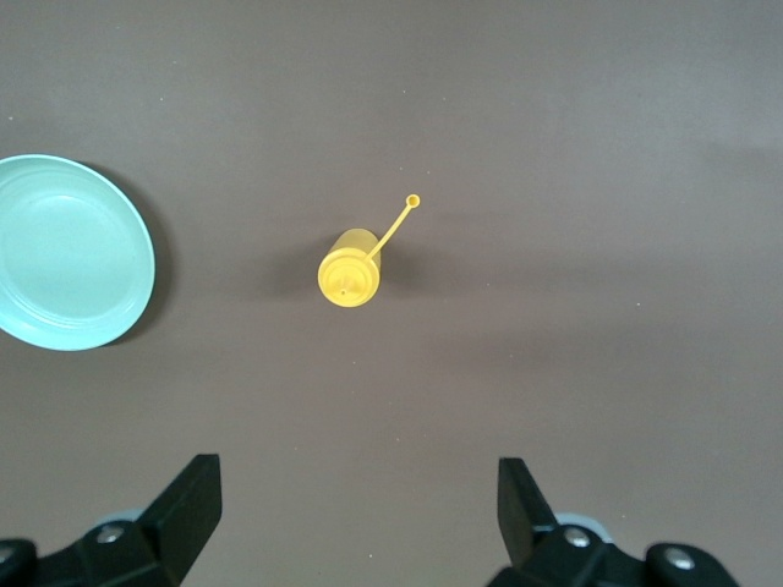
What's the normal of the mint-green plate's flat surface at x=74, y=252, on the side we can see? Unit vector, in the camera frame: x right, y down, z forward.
x=0.01, y=0.25, z=-0.97
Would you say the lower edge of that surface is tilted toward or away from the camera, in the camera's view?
away
